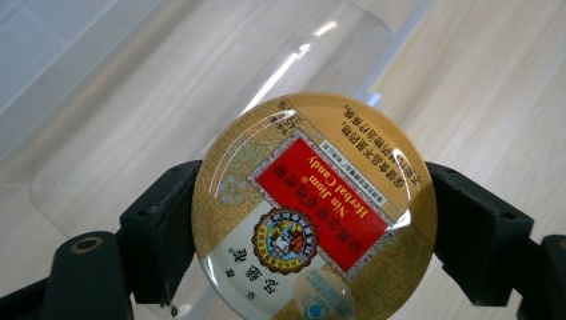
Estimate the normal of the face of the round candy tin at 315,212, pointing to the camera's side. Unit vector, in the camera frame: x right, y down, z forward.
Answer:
[0.01, -0.08, -1.00]
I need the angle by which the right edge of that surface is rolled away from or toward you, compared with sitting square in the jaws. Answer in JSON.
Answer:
{"direction": "away", "degrees": 1}
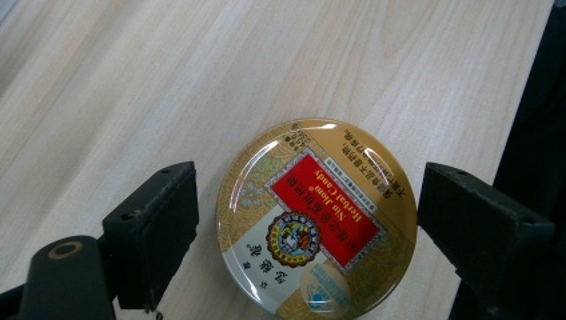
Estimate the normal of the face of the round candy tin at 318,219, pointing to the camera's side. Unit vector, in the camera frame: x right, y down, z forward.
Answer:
[0.08, -0.18, -0.98]
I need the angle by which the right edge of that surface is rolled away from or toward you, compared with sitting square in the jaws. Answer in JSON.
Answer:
{"direction": "away", "degrees": 4}
